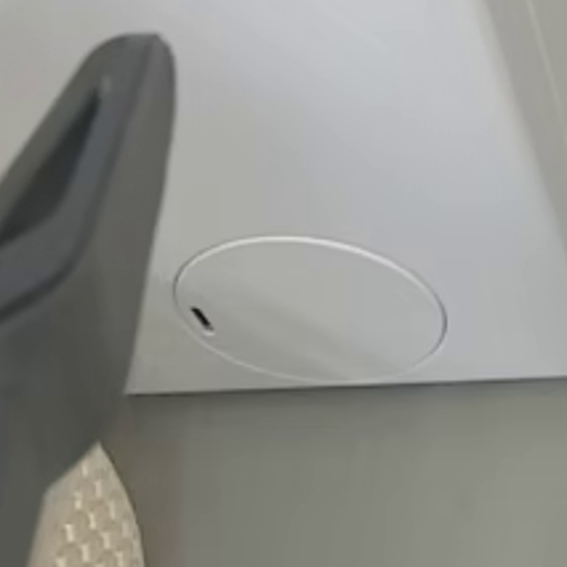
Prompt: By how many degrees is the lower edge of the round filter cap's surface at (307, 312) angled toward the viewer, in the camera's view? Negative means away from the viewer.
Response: -60

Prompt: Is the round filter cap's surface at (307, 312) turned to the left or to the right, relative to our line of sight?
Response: left

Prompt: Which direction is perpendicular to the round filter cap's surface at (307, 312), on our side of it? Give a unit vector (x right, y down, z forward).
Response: [-0.15, 0.85, -0.50]

